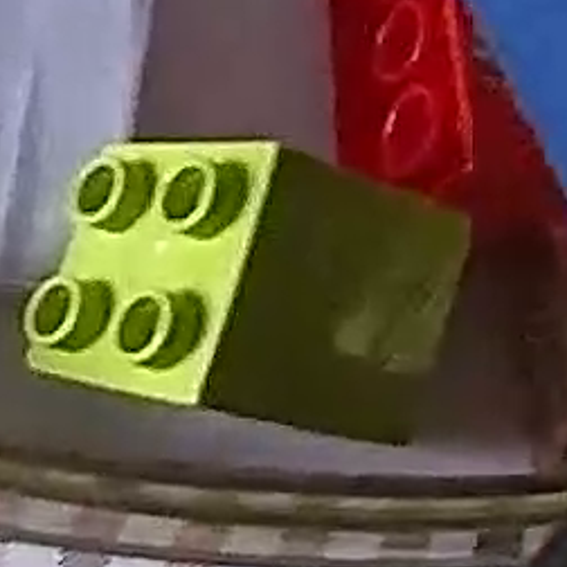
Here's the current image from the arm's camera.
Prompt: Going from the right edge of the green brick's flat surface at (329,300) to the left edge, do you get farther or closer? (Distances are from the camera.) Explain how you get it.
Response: Normal (right, down, forward): x=0.68, y=0.21, z=-0.70
Result: Closer

